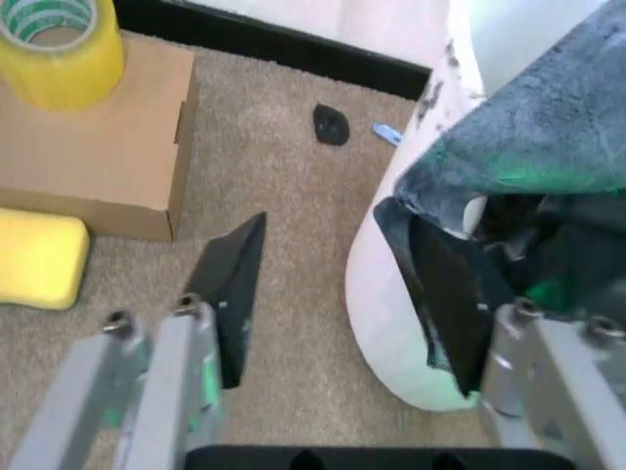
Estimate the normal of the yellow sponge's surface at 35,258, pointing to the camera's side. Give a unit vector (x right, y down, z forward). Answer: (0.34, -0.42, -0.84)
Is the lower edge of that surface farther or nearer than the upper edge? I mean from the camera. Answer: Nearer
